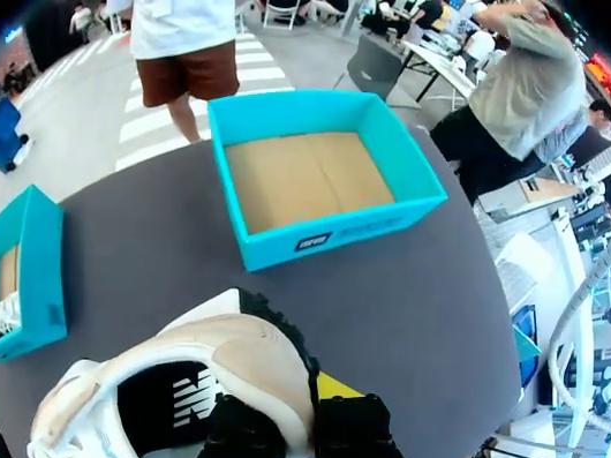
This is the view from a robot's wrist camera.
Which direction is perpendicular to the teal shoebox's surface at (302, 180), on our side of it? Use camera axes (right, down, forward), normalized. [0.21, -0.40, -0.89]
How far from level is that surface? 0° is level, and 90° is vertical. 1°
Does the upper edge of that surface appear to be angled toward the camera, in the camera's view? No
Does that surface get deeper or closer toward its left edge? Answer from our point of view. Closer
